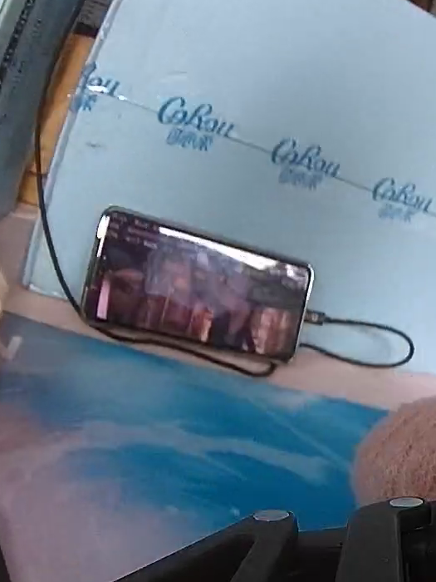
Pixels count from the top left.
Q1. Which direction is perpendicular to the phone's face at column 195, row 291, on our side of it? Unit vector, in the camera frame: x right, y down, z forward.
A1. x=0.25, y=0.04, z=-0.97

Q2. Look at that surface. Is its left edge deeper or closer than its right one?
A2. closer

